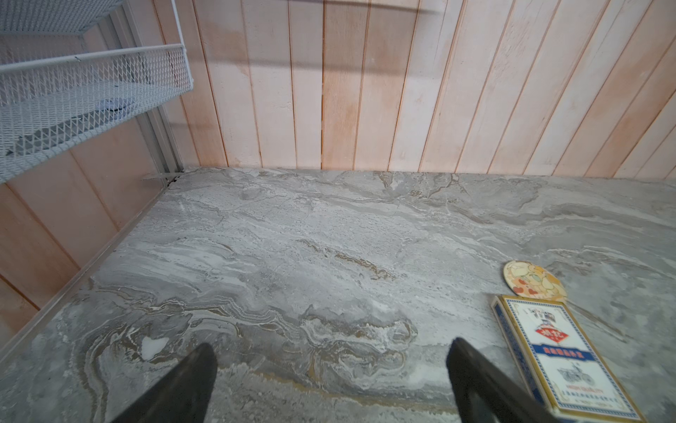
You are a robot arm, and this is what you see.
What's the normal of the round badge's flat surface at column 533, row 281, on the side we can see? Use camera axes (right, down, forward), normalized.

(0.03, -0.77, -0.63)

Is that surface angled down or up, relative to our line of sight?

up

